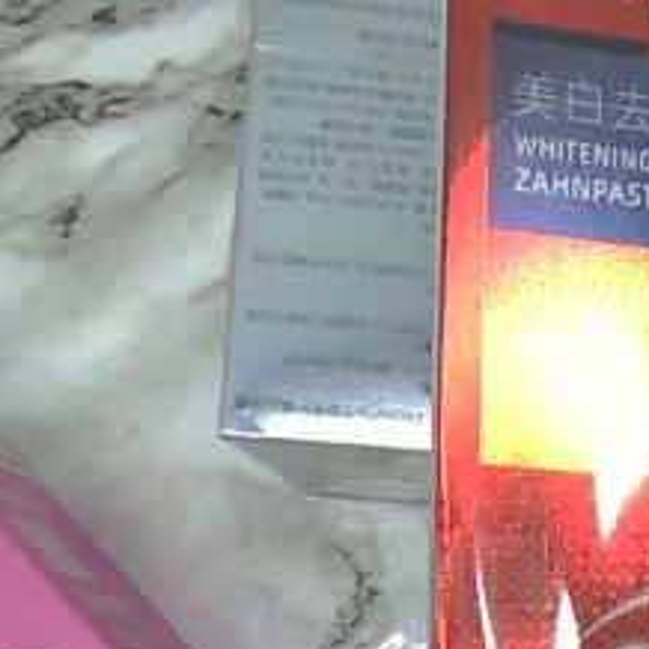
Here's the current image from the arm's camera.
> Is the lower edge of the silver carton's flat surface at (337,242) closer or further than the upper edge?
Closer.
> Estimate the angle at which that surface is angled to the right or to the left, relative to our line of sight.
15° left.
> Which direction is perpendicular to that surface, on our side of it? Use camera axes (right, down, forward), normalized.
x=-0.25, y=-0.32, z=-0.92
